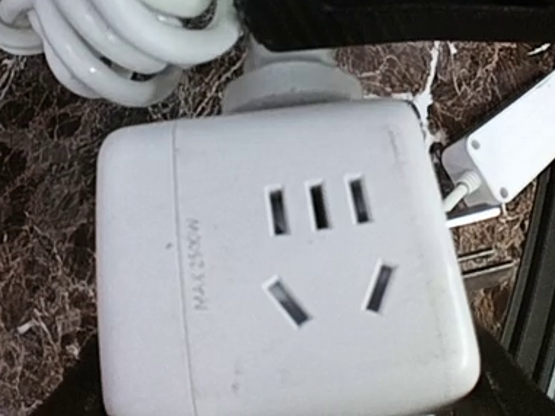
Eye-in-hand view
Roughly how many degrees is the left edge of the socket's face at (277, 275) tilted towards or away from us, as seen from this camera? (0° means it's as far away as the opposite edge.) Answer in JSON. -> {"direction": "none", "degrees": 0}
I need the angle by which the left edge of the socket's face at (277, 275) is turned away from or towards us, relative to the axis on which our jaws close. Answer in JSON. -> {"direction": "towards", "degrees": 3}
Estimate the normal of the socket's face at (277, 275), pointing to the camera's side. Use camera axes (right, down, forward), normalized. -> [0.00, -0.25, -0.97]
